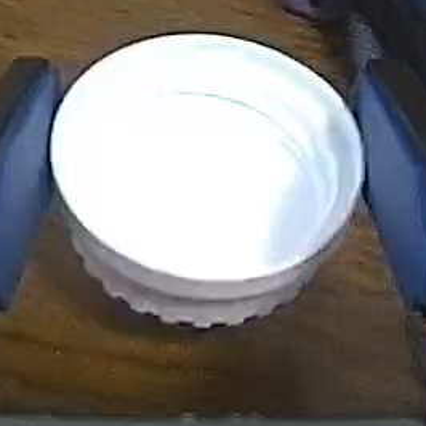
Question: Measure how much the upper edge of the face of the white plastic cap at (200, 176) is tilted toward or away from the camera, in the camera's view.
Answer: 32° away from the camera

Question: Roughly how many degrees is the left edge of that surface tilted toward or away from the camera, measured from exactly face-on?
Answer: 9° toward the camera

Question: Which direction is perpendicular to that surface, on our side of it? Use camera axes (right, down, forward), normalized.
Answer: [0.13, -0.51, -0.85]

